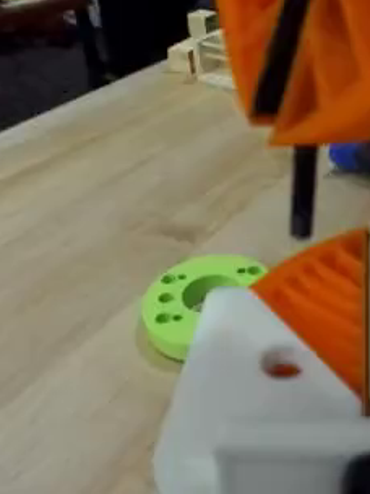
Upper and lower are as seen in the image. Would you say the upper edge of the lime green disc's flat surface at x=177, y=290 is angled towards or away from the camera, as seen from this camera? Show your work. Normal (right, down, forward): x=-0.16, y=-0.80, z=-0.58
Result: Away from the camera
